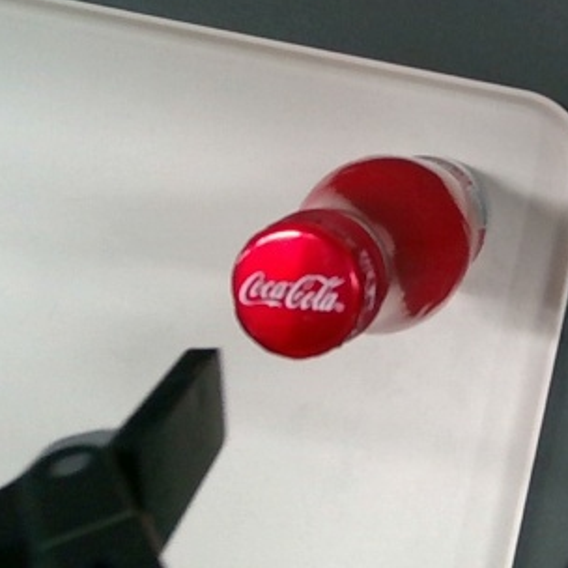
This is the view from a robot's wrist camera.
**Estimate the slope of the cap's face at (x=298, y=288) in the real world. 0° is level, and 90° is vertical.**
4 degrees

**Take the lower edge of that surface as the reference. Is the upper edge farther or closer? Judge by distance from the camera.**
closer

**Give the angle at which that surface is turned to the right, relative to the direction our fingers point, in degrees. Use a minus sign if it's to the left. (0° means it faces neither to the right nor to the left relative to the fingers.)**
-1

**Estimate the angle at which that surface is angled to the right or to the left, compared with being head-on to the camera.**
14 degrees to the left

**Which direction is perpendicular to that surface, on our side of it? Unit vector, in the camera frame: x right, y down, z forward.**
(-0.25, 0.19, -0.95)

